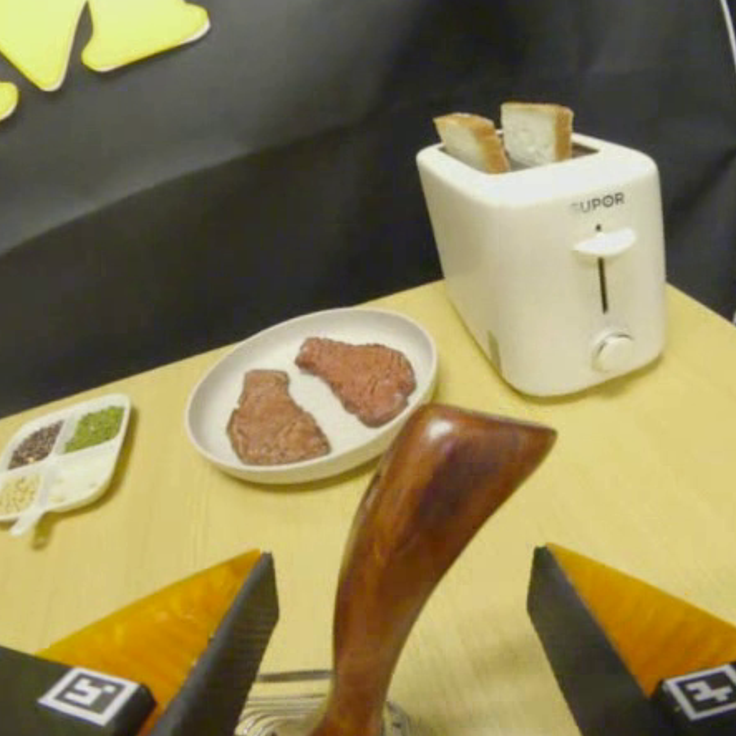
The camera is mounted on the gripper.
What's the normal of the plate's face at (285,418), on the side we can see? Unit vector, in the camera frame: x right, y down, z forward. x=-0.30, y=-0.76, z=-0.58
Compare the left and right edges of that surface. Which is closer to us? right
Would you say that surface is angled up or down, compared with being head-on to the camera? up
